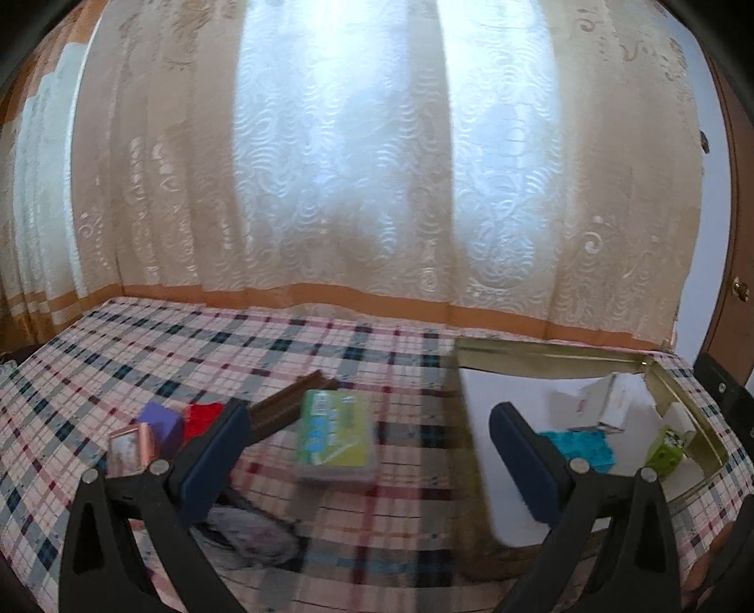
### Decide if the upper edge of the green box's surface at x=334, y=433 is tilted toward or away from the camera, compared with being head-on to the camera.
away

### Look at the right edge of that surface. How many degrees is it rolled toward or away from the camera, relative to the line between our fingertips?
2° away

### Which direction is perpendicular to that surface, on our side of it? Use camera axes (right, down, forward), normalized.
[0.06, -0.91, -0.41]

